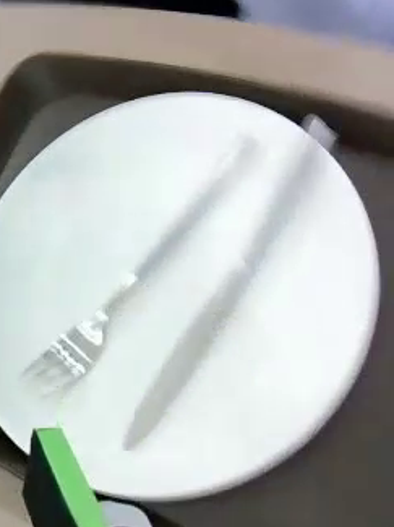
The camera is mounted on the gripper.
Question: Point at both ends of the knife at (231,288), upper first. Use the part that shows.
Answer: (323,121) and (121,444)

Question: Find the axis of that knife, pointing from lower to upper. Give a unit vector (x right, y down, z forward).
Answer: [0.55, -0.81, 0.22]

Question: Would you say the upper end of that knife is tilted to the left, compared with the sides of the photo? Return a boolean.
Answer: false

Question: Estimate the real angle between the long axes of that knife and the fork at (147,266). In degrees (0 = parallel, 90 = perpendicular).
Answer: 6°

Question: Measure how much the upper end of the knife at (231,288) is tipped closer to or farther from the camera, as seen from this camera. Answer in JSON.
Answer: {"direction": "farther", "degrees": 14}

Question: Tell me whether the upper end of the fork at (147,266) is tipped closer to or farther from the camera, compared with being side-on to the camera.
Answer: farther

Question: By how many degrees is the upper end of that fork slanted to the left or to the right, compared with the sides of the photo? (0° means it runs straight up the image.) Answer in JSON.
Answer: {"direction": "right", "degrees": 39}

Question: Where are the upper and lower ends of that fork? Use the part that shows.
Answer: (247,136) and (39,390)

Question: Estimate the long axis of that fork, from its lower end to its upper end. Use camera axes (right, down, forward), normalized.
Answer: [0.63, -0.75, 0.23]

